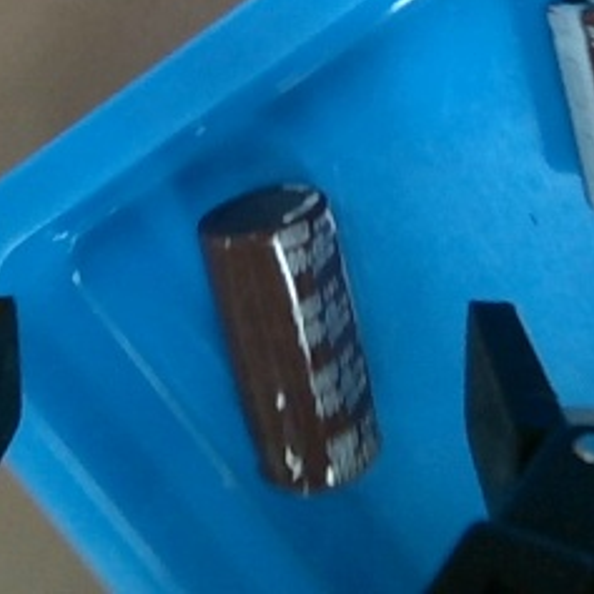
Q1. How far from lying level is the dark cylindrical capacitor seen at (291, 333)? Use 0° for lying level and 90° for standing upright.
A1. 1 deg

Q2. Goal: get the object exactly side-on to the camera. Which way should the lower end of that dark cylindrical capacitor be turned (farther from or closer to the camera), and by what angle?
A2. turn it 28 deg closer to the camera

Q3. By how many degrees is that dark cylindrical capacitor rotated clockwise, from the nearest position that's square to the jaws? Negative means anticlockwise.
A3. -10

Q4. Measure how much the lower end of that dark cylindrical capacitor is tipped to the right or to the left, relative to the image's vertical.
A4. 12 deg to the right

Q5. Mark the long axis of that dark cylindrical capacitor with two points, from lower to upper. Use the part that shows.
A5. (324, 489) and (261, 190)

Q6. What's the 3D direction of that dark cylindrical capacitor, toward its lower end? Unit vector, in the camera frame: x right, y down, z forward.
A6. [0.19, 0.88, 0.43]

